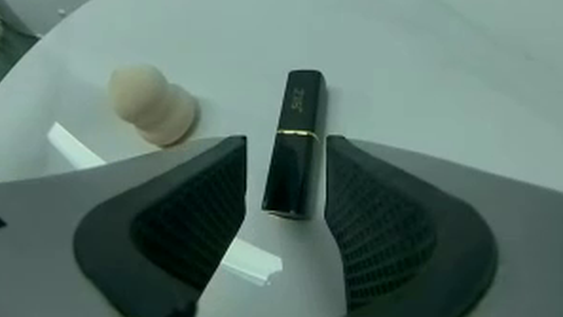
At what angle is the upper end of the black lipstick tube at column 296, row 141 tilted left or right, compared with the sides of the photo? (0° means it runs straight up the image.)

right by 10°

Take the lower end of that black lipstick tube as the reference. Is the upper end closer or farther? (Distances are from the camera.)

farther

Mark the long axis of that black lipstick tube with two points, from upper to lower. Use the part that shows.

column 309, row 69 and column 282, row 217

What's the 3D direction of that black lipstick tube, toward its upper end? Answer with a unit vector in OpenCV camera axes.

[0.20, -0.97, 0.17]

